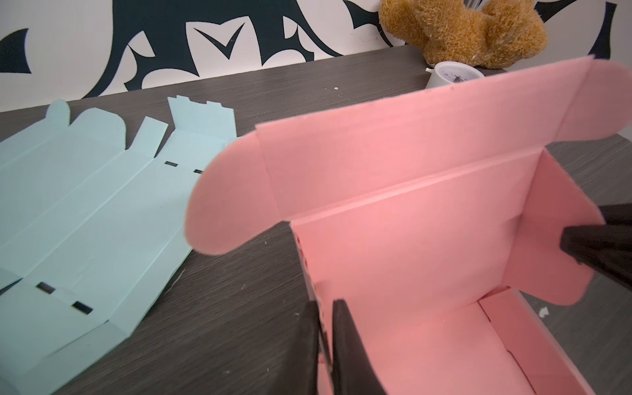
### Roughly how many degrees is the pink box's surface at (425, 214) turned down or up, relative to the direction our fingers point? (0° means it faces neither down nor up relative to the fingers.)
down by 5°

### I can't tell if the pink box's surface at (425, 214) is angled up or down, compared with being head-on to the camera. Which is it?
down

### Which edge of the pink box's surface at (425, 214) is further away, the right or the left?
the right edge

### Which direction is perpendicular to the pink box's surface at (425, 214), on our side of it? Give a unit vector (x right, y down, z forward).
x=0.24, y=0.54, z=-0.81

